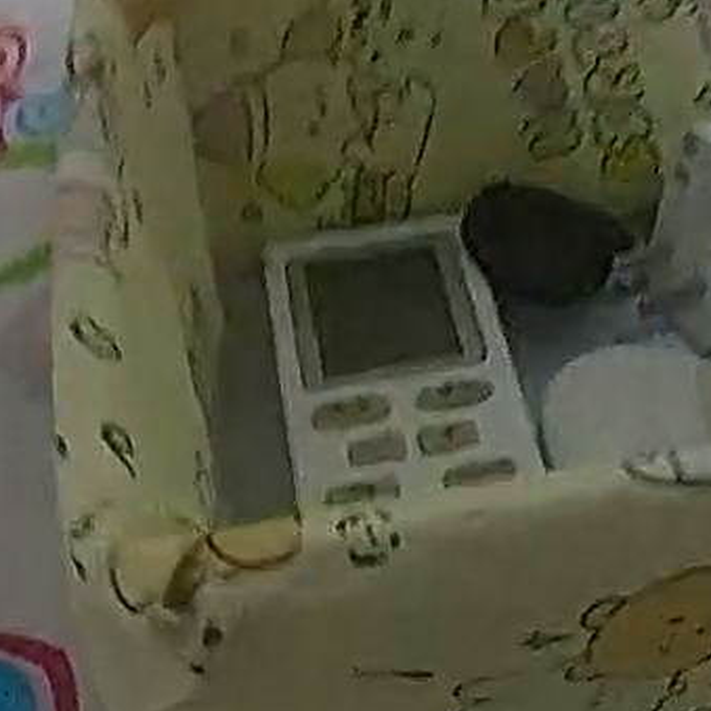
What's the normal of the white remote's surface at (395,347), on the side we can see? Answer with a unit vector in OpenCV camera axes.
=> (-0.09, -0.71, -0.69)
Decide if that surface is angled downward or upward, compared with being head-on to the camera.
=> Up
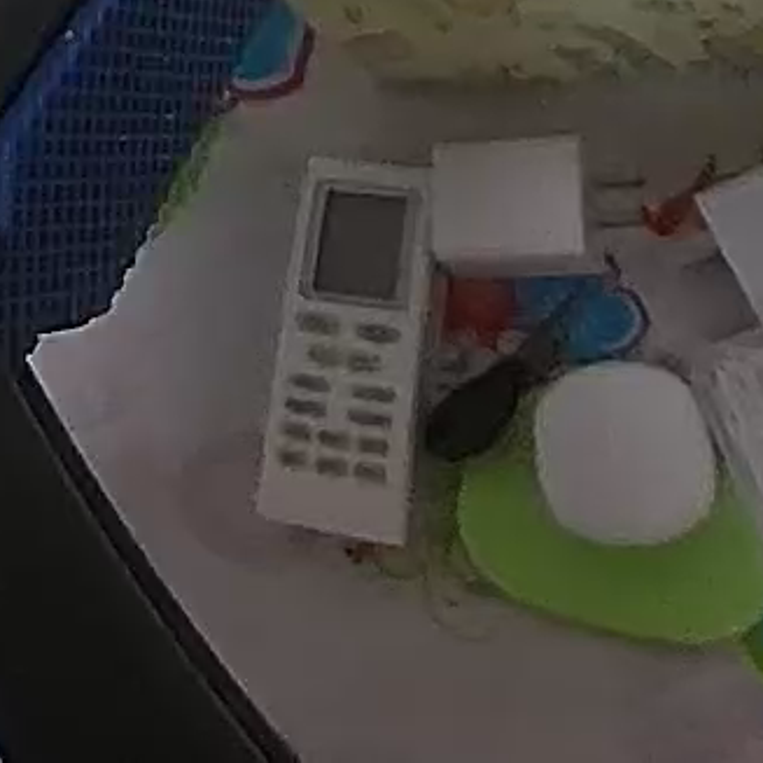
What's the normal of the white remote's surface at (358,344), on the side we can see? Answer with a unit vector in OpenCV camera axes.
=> (-0.39, -0.19, -0.90)
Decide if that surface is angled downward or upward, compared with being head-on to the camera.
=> Up
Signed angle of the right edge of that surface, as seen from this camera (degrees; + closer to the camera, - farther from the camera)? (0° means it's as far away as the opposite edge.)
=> 24
